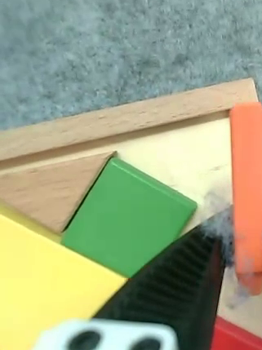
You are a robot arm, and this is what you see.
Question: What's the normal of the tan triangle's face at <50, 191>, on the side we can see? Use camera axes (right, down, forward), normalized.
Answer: (-0.22, 0.07, -0.97)

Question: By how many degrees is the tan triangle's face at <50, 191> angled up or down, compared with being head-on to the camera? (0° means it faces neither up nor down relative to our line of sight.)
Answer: down by 6°

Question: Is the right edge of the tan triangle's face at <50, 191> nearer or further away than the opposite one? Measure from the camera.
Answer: nearer

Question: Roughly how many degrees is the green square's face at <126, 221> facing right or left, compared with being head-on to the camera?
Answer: left by 11°

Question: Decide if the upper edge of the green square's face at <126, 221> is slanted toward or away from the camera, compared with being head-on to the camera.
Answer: toward

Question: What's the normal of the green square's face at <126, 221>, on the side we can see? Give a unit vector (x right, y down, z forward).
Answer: (-0.18, 0.12, -0.98)

